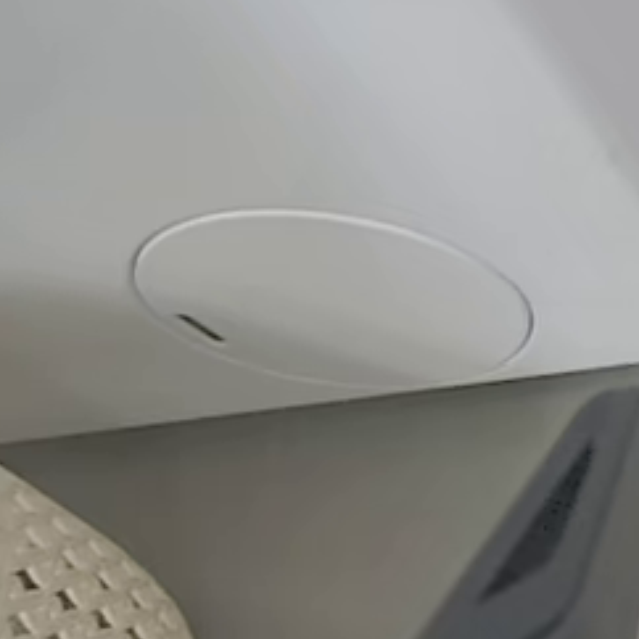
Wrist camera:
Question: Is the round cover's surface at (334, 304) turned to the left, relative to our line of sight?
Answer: yes

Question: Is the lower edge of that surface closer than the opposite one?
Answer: no

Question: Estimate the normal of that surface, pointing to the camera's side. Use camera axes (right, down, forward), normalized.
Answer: [-0.17, 0.89, -0.42]

